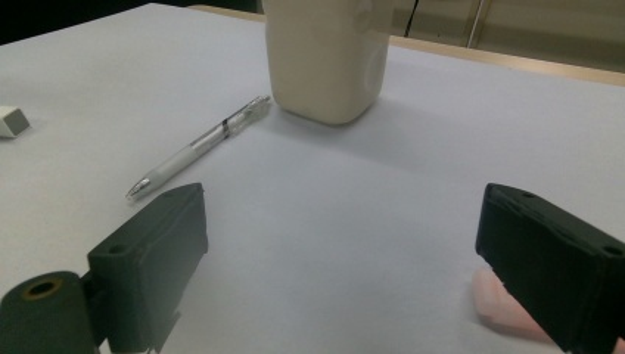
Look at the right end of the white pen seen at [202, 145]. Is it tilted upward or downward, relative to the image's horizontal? up
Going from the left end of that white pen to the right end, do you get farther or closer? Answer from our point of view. farther
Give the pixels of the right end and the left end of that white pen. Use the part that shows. [270, 99] and [127, 197]
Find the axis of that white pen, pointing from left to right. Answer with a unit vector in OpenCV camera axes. x=0.52, y=-0.57, z=0.64
